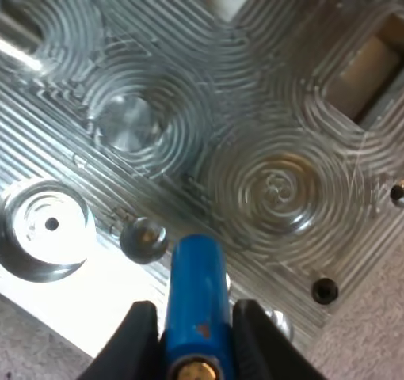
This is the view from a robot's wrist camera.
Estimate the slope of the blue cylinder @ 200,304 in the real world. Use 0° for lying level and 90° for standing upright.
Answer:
74°.
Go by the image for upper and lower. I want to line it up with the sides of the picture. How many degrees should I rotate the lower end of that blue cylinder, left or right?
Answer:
Turn it 2° left.
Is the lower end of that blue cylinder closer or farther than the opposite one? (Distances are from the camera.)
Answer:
Closer.
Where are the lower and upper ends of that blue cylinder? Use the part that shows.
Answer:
202,379 and 198,235
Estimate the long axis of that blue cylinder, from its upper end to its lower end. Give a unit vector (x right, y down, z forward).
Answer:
x=0.02, y=0.41, z=-0.91
